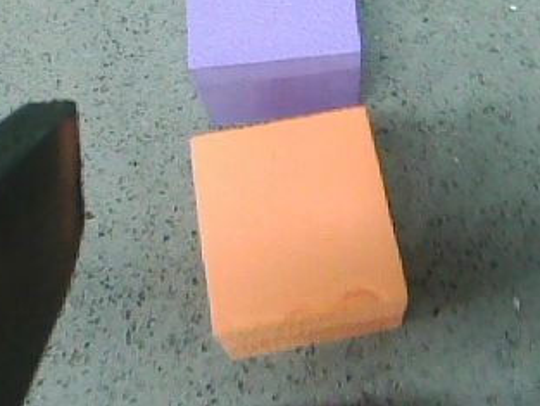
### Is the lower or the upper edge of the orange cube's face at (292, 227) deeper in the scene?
the upper edge

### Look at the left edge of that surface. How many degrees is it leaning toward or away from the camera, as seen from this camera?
4 degrees away from the camera

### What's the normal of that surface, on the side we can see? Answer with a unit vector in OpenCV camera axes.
[-0.09, -0.22, -0.97]

